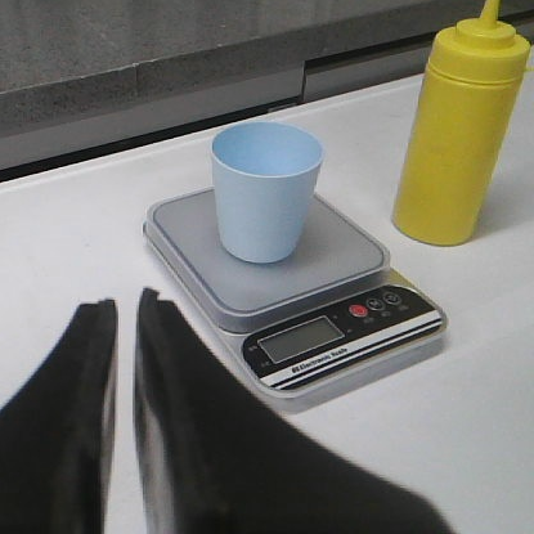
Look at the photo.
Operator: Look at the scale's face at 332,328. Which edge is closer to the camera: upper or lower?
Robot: the lower edge
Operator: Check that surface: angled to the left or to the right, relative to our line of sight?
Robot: to the right
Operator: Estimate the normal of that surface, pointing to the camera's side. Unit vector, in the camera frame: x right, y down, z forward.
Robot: x=0.14, y=-0.69, z=-0.71
